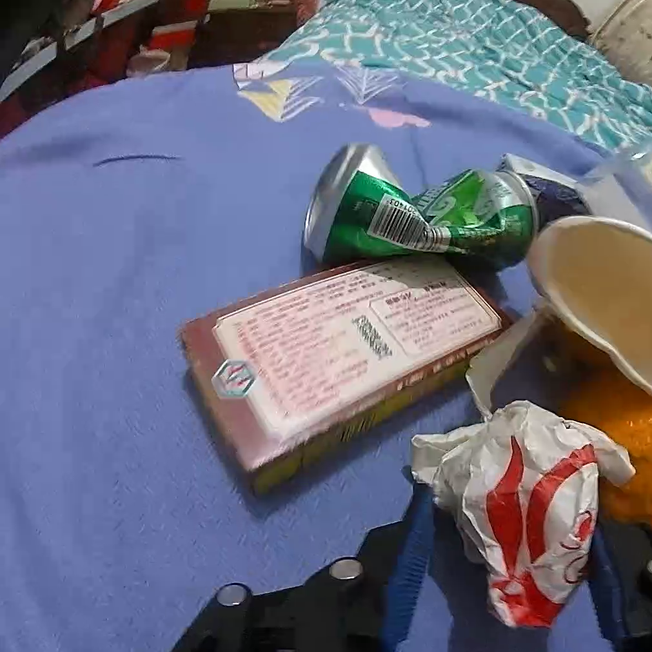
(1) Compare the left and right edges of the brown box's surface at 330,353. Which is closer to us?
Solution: left
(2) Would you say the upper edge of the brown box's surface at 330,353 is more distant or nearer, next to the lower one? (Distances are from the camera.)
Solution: more distant
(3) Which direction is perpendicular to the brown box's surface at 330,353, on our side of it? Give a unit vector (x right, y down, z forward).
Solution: (0.13, -0.62, -0.77)
